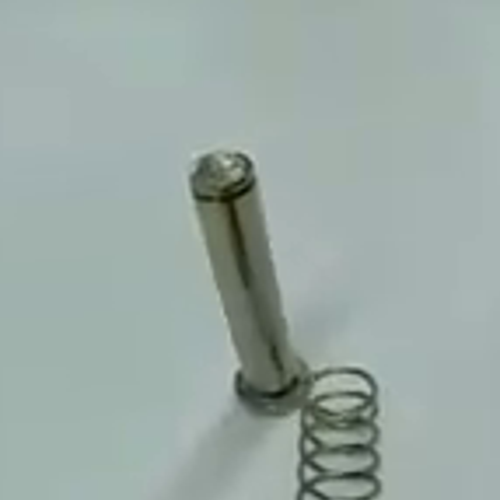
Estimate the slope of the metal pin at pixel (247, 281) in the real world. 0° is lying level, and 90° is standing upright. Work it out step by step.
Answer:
Ends: lower (282, 411); upper (214, 151)
Axis, upper to lower (right, down, forward): x=0.19, y=0.76, z=0.63
Up: x=-0.19, y=-0.76, z=-0.62
Result: 89 deg
